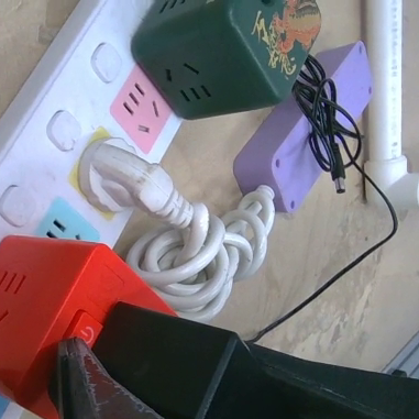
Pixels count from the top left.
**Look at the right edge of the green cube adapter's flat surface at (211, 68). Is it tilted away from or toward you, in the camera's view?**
Toward

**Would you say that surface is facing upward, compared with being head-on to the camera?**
Nope

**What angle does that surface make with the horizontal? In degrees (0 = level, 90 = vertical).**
90 degrees

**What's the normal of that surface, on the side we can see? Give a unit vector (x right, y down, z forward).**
[-0.37, 0.80, -0.48]

